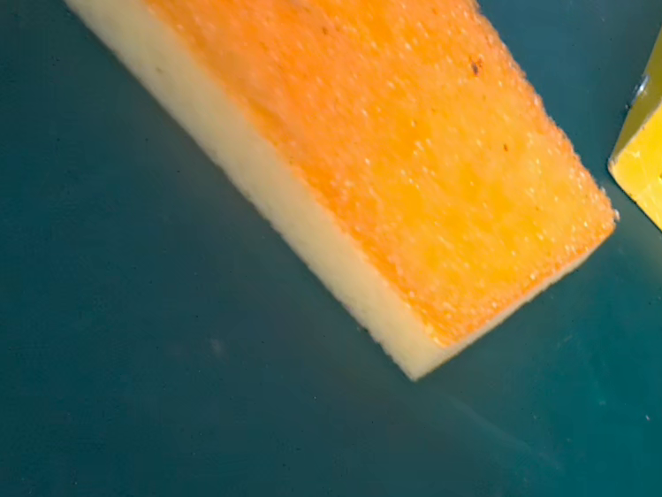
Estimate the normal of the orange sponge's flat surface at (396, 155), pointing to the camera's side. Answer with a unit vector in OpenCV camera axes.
(0.27, -0.53, -0.81)
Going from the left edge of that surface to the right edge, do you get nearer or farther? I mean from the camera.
farther
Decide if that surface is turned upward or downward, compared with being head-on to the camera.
upward
